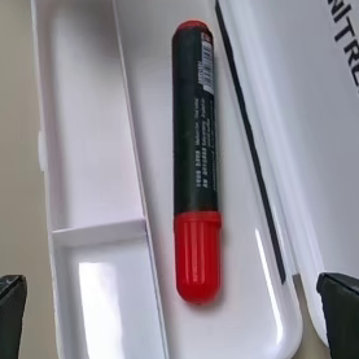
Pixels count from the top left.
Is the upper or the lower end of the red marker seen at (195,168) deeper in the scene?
Upper.

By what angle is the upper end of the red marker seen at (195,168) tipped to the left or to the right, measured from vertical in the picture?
Left by 1 degree.

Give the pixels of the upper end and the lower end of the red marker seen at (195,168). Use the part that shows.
(192,21) and (198,303)

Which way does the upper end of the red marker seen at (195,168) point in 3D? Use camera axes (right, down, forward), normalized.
[-0.01, -0.89, 0.46]

